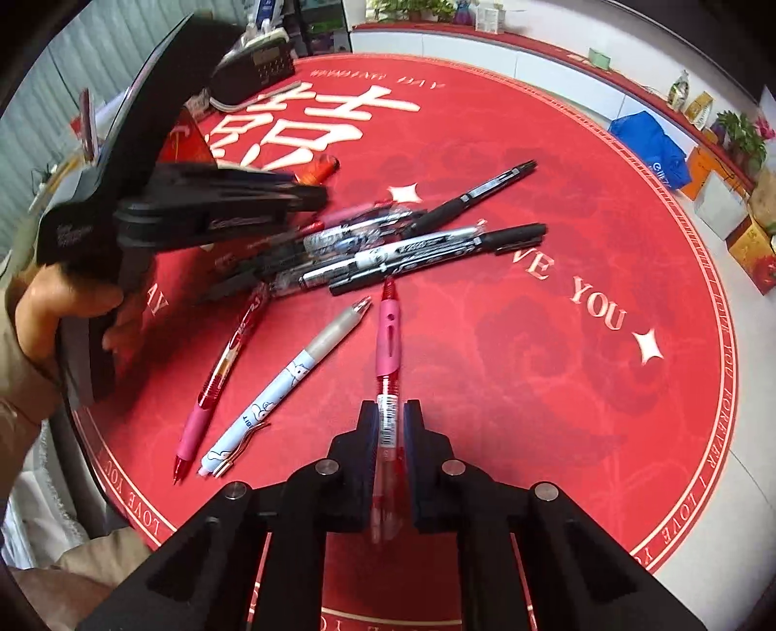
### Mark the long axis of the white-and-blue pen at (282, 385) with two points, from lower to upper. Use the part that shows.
(201, 475) and (369, 297)

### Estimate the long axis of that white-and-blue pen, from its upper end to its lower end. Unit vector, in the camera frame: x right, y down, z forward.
(-0.67, 0.69, -0.27)

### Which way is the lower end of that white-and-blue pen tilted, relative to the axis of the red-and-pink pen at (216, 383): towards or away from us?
Away.

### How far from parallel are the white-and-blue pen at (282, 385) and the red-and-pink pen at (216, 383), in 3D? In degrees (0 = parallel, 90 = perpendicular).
19 degrees.

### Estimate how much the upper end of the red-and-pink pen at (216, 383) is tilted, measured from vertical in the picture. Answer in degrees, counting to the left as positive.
-26

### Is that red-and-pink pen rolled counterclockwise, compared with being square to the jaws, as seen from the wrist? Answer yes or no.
No.

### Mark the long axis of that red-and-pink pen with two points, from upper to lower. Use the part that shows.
(269, 286) and (175, 484)

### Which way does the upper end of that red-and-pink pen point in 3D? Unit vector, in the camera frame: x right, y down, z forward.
(0.39, -0.84, 0.38)

